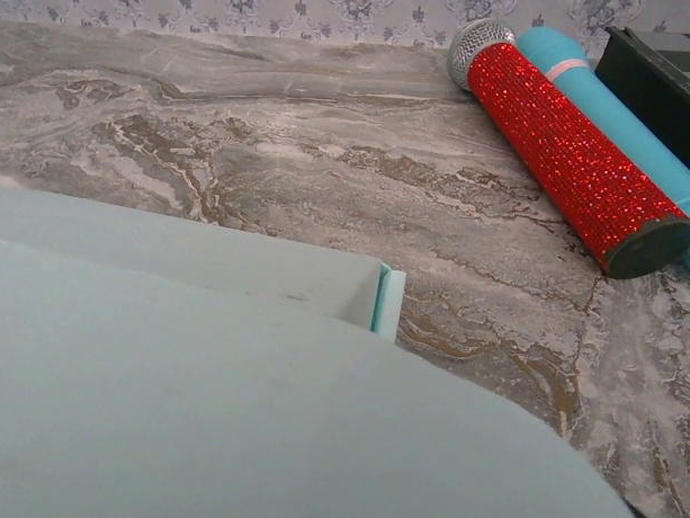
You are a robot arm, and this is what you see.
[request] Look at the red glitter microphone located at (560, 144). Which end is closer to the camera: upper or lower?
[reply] the lower end
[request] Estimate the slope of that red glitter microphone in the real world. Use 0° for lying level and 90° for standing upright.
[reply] 3°
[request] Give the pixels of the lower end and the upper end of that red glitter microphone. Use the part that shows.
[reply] (663, 266) and (462, 30)
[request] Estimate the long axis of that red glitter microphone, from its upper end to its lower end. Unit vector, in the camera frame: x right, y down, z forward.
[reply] (0.17, 0.74, -0.65)
